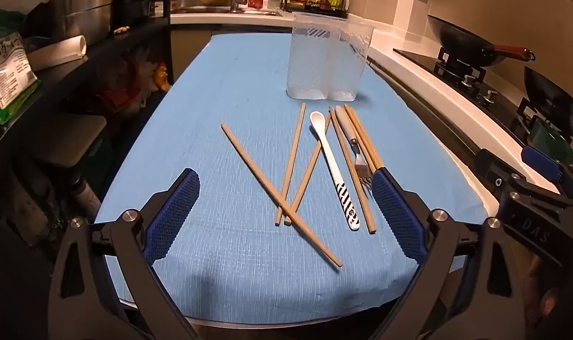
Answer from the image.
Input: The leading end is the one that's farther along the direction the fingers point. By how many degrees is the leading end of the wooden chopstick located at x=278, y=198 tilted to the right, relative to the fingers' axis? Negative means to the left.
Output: -36
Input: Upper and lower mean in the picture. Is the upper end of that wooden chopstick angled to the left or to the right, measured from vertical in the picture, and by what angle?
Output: To the left by 40°.
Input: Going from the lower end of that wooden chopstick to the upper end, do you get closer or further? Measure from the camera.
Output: Further.
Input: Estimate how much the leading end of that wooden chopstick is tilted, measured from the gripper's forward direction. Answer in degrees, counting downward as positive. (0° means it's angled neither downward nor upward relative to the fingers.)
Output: -18
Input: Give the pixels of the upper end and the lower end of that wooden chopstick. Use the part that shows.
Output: x=221, y=124 and x=340, y=267
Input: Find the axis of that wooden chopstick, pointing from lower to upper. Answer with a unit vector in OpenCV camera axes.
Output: [-0.57, -0.62, 0.53]
